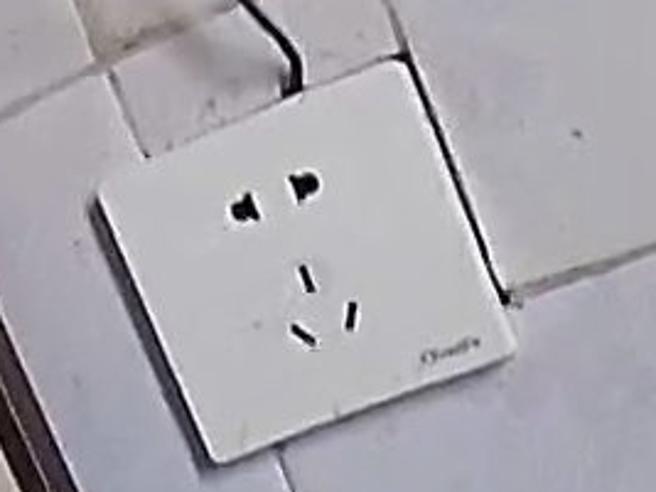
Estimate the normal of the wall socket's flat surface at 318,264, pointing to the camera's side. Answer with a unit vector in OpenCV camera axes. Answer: (-0.28, 0.02, -0.96)
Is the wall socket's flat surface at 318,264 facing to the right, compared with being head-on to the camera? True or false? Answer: False
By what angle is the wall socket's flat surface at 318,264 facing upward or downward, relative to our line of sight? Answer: 2 degrees down
